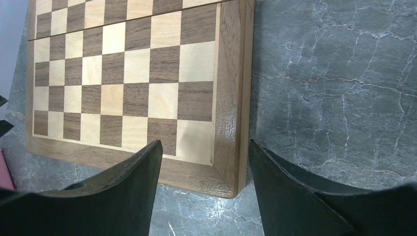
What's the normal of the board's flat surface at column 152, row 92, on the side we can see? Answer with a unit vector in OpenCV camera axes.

(-0.43, 0.01, -0.90)

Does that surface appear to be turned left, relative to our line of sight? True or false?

true

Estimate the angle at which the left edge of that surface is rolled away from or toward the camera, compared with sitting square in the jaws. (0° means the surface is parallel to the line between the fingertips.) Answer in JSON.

{"direction": "away", "degrees": 26}

